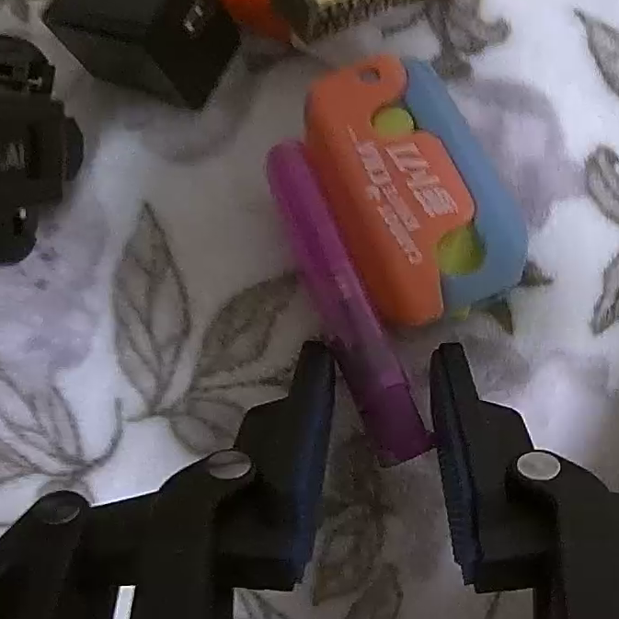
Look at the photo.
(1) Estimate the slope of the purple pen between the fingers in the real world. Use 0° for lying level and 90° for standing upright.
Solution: 2°
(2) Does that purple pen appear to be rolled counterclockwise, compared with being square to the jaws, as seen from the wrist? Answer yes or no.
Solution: yes
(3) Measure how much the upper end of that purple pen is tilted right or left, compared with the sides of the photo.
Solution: 23° left
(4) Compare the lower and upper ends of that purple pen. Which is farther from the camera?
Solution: the upper end
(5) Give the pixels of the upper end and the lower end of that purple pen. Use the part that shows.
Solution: (277, 144) and (410, 460)
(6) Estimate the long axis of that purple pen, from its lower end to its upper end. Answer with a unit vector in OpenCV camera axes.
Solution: (-0.36, -0.91, 0.21)
